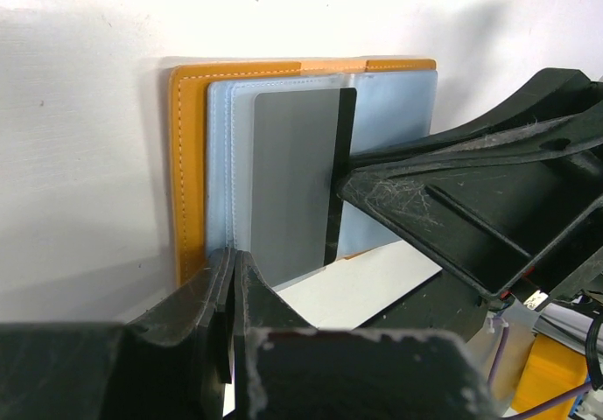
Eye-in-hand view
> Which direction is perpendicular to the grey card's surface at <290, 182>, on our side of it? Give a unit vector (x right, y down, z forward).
x=0.69, y=0.31, z=-0.65
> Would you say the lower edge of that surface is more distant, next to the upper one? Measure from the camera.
Yes
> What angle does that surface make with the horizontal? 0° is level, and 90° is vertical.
1 degree
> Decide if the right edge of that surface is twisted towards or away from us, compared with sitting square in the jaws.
Away from us
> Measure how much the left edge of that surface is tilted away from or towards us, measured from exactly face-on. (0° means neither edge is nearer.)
44 degrees towards us
